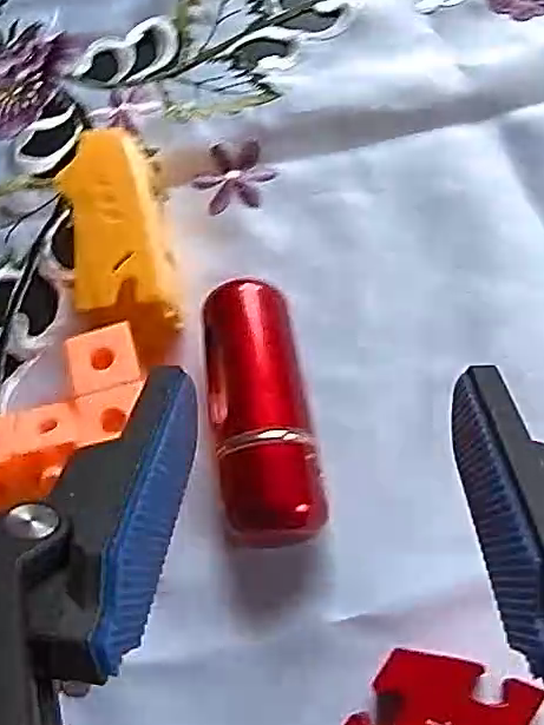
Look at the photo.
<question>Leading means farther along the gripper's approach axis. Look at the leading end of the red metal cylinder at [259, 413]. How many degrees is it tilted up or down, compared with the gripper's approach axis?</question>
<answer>37 deg up</answer>
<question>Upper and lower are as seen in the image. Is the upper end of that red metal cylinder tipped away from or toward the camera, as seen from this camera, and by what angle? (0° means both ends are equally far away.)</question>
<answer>22 deg away</answer>
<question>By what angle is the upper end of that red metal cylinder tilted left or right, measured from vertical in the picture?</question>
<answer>7 deg left</answer>
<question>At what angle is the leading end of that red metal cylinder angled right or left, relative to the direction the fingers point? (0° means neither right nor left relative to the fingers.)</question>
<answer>11 deg left</answer>
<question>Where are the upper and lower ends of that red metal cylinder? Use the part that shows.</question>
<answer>[243, 278] and [278, 547]</answer>
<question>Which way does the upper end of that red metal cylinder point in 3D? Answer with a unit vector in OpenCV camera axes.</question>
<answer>x=-0.12, y=-0.90, z=0.42</answer>
